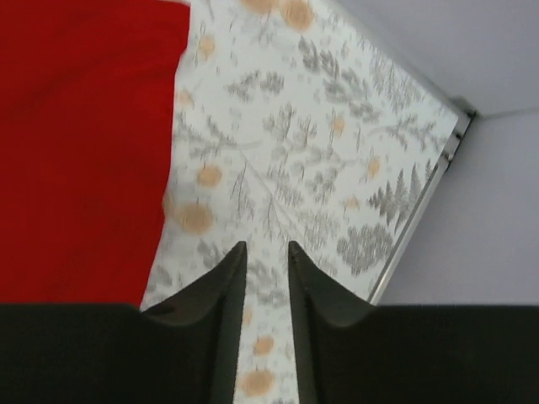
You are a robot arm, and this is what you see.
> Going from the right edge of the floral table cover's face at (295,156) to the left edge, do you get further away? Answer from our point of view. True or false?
False
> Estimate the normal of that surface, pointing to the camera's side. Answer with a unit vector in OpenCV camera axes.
x=0.32, y=0.11, z=-0.94
